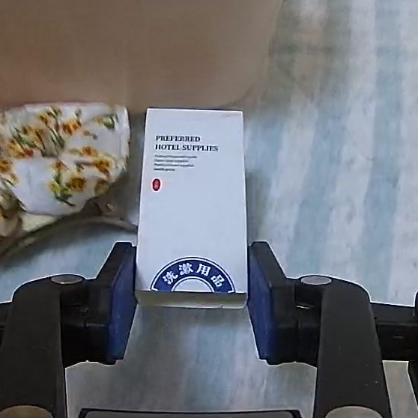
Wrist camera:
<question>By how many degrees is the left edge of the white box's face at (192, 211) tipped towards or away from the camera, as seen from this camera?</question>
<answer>Towards the camera by 5°</answer>
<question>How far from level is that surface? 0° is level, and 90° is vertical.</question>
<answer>2°</answer>
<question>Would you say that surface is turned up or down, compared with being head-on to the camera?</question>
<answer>Up</answer>
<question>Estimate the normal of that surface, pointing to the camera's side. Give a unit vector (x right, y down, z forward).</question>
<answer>(0.10, -0.41, -0.90)</answer>
